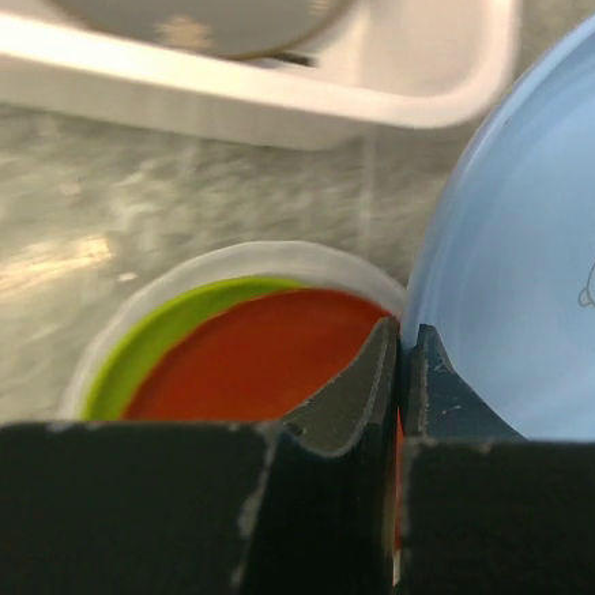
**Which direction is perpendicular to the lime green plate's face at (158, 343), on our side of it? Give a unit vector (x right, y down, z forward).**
[0.27, 0.15, -0.95]

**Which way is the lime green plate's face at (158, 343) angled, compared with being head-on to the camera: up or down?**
Down

